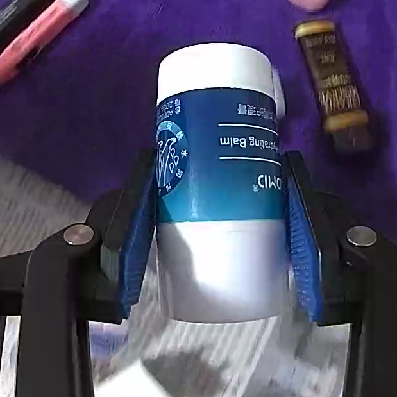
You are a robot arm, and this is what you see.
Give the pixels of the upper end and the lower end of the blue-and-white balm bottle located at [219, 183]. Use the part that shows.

[211, 43] and [227, 322]

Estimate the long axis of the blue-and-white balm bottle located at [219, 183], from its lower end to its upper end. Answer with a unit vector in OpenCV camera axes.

x=-0.04, y=-1.00, z=0.08

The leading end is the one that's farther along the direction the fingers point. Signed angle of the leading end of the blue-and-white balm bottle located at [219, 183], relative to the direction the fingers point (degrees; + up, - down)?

51

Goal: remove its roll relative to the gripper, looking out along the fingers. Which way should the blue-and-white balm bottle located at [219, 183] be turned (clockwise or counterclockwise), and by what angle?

Turn it 4 degrees clockwise

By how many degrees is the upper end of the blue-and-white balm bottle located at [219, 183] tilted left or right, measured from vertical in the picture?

3 degrees left

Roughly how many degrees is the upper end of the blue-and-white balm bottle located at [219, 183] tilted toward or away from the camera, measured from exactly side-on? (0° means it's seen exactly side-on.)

7 degrees away

